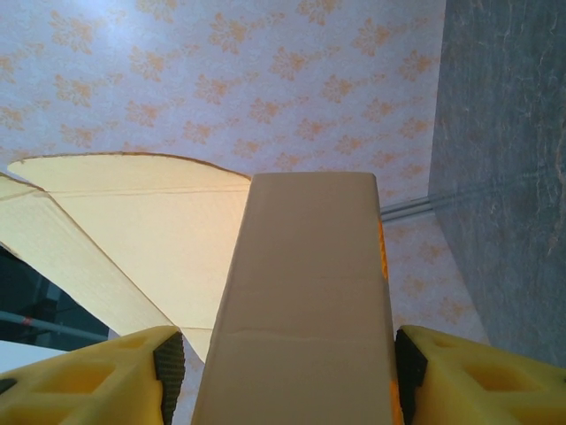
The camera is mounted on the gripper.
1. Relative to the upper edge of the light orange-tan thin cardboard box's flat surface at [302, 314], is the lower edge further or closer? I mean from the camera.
closer
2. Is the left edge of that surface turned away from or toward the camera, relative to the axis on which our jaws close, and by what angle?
7 deg away
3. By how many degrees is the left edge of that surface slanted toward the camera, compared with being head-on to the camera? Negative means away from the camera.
-5
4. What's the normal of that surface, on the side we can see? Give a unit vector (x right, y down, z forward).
(-0.13, -0.65, -0.75)
